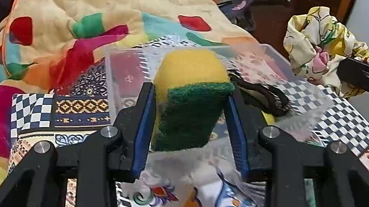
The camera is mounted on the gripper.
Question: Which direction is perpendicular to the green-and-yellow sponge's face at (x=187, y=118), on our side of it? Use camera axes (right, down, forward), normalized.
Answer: x=0.16, y=0.78, z=-0.61

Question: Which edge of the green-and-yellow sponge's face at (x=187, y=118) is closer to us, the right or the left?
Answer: left

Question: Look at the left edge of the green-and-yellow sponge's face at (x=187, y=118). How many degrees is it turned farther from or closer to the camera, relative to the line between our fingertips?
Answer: closer by 10 degrees

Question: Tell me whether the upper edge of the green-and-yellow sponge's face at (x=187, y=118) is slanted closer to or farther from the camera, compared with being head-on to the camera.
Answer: closer

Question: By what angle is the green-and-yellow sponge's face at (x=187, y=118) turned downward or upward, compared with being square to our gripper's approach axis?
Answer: down by 19 degrees

